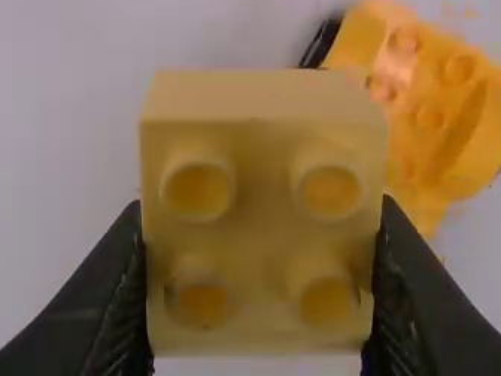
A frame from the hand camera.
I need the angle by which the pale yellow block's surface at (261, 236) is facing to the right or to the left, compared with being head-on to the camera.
Right by 1 deg
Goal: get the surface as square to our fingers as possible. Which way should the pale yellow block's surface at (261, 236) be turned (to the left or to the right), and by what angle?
Turn it right by 1 deg
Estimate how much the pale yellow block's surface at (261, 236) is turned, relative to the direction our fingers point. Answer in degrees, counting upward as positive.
18
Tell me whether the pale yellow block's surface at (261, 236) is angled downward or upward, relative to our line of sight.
Down
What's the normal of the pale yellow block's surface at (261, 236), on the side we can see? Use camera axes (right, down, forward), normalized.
(0.00, 0.41, -0.91)
